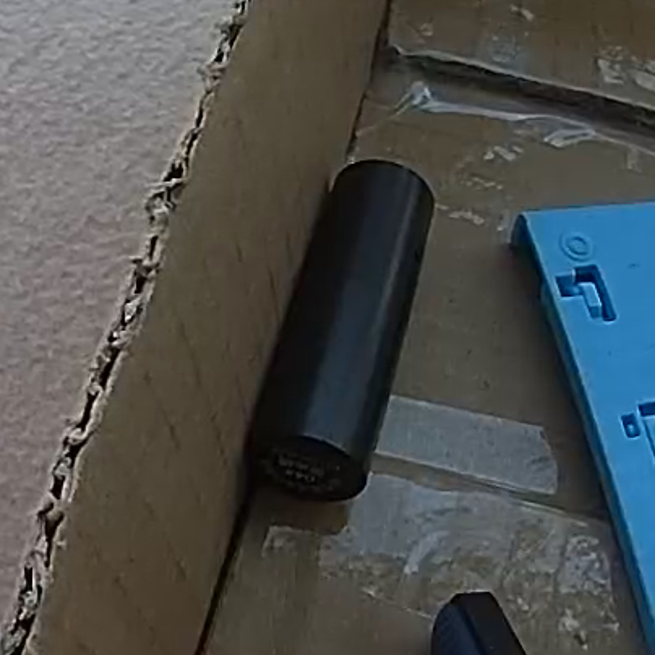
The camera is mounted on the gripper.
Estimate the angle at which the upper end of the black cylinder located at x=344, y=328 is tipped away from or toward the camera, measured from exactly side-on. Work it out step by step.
Ends: upper x=384, y=160; lower x=301, y=497
Axis, lower to upper (right, down, forward): x=0.21, y=-0.81, z=0.55
Result: away by 35 degrees

